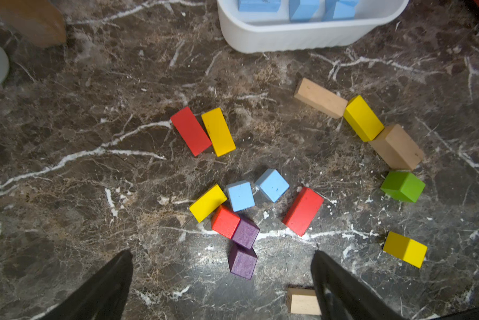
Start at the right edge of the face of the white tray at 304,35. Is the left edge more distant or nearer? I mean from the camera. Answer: Nearer.
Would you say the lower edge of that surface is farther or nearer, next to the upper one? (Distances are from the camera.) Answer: Farther.
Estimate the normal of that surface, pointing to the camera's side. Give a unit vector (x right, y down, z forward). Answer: [0.08, 0.98, 0.16]
